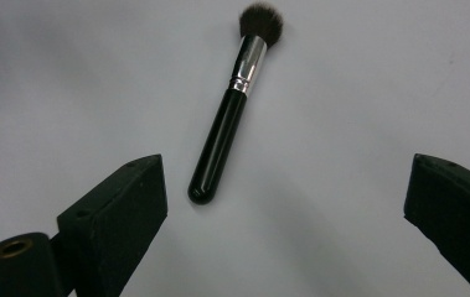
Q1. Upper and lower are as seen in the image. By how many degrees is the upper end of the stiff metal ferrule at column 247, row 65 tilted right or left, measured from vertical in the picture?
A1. Right by 19°

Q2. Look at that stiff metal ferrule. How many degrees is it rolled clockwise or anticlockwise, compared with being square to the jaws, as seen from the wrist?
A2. Clockwise by 18°

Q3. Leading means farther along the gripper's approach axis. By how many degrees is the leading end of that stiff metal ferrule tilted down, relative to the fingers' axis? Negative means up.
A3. -49

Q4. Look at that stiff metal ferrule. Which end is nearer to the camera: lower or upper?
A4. The lower end

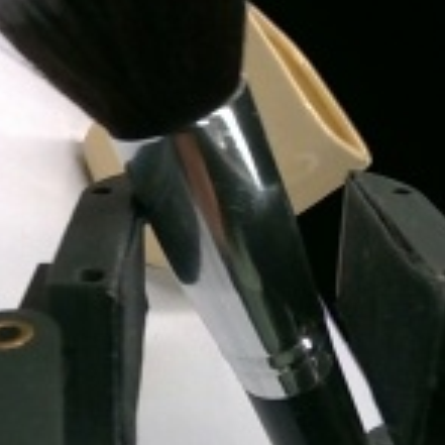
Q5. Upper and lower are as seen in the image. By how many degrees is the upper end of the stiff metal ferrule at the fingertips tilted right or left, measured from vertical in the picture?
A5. Left by 23°

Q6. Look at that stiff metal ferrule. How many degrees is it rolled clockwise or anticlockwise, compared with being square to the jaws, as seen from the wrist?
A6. Anticlockwise by 23°

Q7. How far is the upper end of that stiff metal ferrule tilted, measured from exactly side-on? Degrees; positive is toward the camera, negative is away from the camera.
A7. 27

